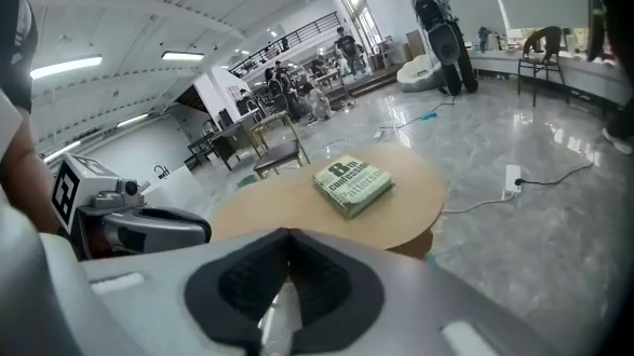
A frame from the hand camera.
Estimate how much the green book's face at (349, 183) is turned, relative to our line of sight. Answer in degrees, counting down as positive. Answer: -49
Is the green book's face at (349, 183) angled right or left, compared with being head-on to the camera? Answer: left
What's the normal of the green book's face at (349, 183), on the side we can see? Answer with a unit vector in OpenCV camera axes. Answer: x=-0.37, y=-0.76, z=-0.54
